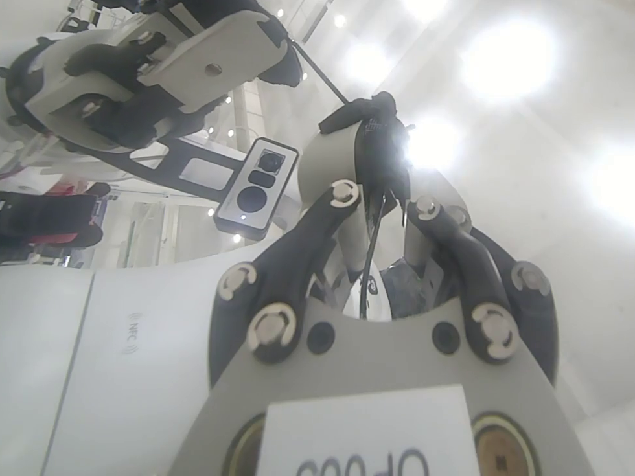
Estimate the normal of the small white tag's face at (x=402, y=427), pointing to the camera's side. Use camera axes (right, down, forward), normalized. (-0.17, -0.47, -0.87)
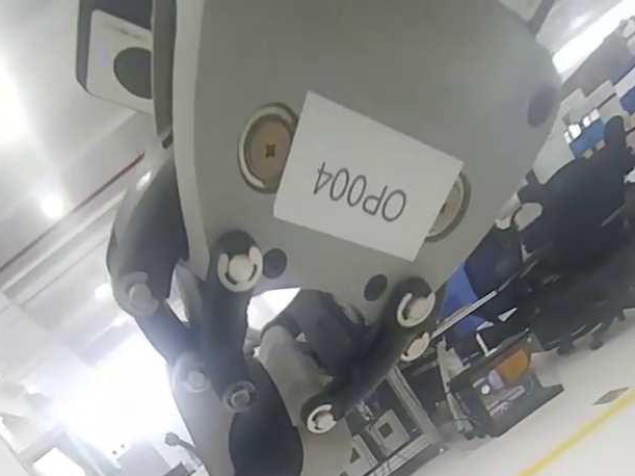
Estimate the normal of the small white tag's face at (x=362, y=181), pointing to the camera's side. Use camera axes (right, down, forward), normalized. (0.35, 0.34, -0.87)
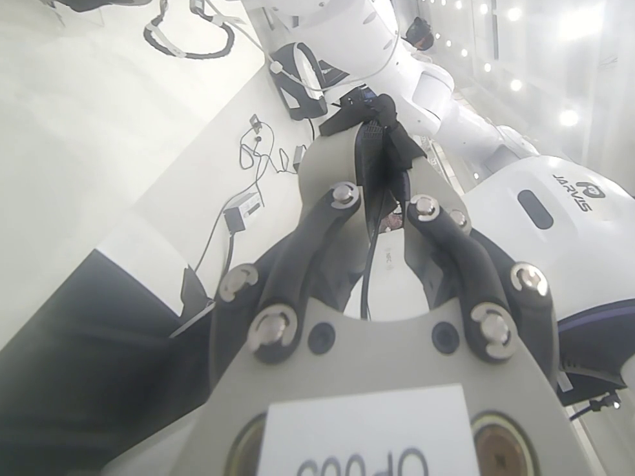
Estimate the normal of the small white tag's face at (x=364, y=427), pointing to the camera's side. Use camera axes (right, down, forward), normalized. (-0.19, -0.61, -0.77)
